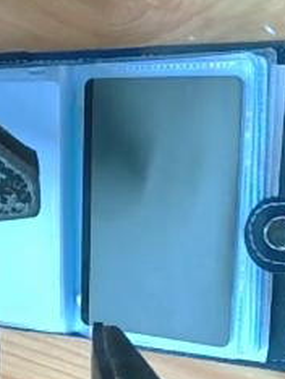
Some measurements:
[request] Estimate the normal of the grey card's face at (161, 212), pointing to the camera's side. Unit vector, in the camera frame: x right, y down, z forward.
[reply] x=-0.35, y=0.08, z=-0.93
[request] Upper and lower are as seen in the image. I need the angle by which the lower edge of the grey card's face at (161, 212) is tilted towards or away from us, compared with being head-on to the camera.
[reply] away by 7 degrees
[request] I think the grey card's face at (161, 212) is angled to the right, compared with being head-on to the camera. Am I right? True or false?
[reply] false
